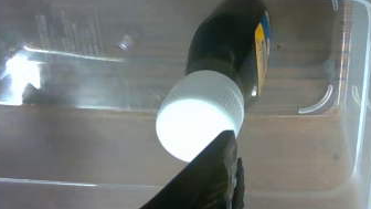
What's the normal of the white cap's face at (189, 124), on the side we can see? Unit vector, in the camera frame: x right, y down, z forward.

x=-0.31, y=0.46, z=-0.83

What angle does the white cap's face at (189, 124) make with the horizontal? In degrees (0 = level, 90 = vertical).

4°

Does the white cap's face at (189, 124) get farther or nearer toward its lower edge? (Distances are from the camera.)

farther

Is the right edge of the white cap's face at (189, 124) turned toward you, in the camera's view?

yes

